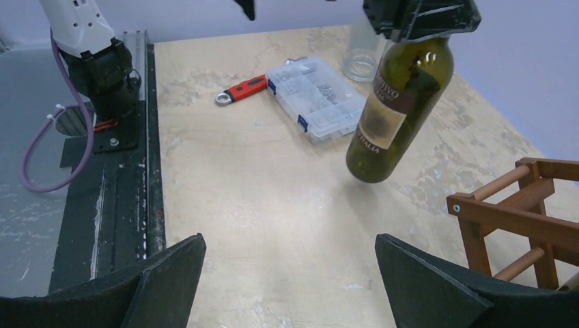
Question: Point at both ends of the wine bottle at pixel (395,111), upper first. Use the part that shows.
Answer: (435,31) and (360,180)

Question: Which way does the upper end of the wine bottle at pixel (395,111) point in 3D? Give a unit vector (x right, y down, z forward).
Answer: [0.13, -0.65, -0.75]

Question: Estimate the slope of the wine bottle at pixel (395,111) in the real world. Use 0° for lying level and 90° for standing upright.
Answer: 86 degrees

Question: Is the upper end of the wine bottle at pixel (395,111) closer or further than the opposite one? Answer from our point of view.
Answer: Closer

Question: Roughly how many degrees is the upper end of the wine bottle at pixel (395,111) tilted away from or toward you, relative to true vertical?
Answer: Away by 3 degrees

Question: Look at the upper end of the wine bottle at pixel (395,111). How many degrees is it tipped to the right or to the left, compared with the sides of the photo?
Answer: Right by 27 degrees

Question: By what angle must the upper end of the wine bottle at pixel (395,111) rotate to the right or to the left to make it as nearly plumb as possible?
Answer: Turn it left by 3 degrees

